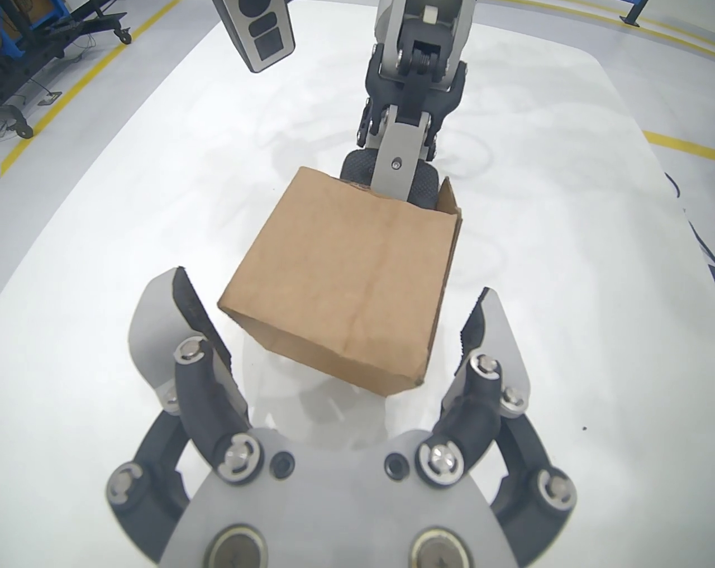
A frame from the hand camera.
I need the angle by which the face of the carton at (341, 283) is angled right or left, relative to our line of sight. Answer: right by 2 degrees
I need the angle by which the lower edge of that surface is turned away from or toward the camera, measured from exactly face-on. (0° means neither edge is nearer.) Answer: toward by 27 degrees
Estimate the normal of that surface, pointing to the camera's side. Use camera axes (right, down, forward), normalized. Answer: [0.08, -0.45, -0.89]
